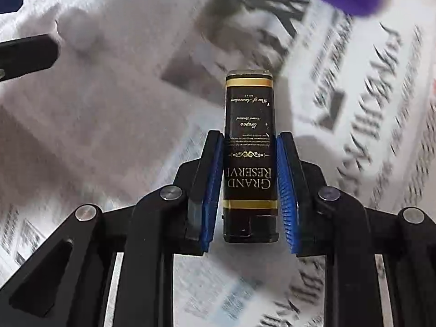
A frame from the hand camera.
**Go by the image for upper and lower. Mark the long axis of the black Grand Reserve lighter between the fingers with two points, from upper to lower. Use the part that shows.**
(249, 70) and (252, 242)

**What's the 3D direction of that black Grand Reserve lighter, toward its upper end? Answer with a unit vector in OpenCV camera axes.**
x=0.01, y=-0.99, z=0.12

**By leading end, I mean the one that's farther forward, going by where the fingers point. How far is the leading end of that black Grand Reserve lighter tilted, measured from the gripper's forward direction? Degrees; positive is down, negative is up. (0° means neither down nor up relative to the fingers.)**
-49

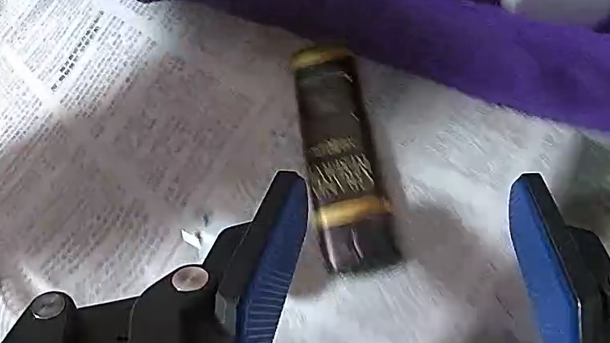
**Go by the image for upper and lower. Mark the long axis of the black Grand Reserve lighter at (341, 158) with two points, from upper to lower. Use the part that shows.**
(320, 45) and (366, 271)

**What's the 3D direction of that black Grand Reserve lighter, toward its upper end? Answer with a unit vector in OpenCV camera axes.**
x=-0.15, y=-0.92, z=0.35

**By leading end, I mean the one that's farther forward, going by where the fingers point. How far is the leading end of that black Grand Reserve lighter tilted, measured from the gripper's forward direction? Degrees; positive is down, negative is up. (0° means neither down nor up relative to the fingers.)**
-43

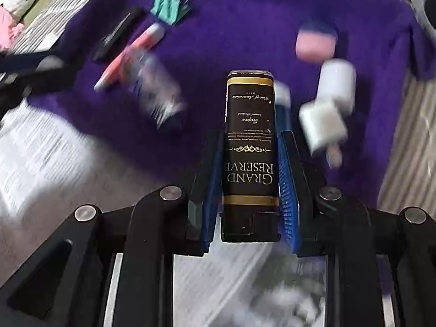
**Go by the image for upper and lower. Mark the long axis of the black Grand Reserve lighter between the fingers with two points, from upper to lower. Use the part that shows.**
(249, 70) and (250, 242)

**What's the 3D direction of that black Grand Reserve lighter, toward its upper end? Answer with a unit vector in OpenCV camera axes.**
x=0.04, y=-0.97, z=0.23

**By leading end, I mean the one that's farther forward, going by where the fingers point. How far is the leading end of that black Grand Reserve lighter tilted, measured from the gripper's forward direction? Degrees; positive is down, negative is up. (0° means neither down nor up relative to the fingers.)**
-42

